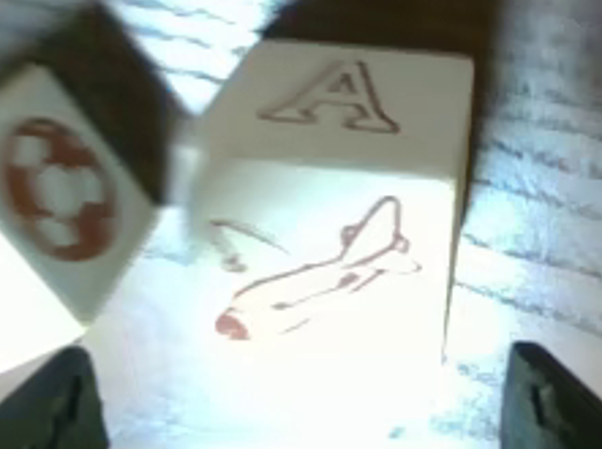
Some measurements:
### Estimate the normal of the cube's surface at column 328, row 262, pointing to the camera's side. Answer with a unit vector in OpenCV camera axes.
x=-0.19, y=0.52, z=-0.83

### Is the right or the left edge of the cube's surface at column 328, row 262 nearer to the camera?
The right edge

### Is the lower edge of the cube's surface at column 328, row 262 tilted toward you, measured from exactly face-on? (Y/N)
N

